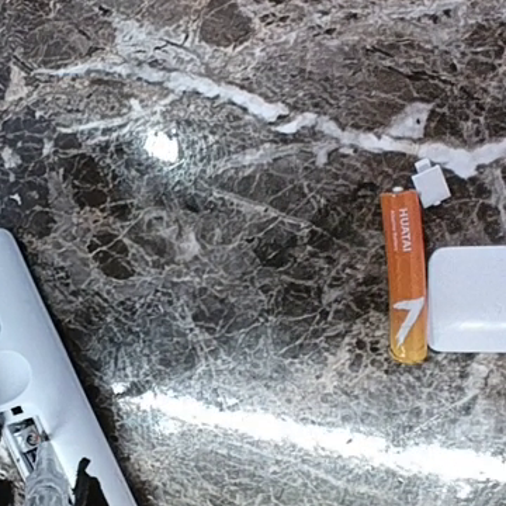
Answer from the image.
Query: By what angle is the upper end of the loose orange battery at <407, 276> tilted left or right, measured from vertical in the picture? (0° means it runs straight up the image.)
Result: 3° left
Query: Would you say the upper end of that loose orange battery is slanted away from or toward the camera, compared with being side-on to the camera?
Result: Toward
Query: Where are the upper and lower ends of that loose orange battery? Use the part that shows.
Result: <399, 187> and <407, 364>
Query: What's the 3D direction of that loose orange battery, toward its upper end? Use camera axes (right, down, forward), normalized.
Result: x=-0.11, y=-0.99, z=-0.10
